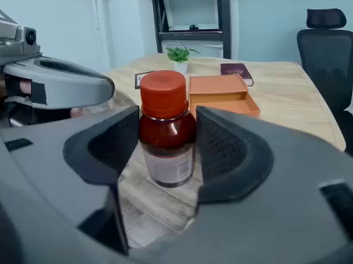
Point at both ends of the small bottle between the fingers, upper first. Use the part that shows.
(x=159, y=71) and (x=176, y=186)
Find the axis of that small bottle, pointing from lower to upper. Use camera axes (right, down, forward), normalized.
x=-0.09, y=-0.78, z=-0.62
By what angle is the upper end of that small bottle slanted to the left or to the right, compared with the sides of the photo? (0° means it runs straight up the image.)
8 deg left.
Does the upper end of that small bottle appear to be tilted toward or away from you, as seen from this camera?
Toward.
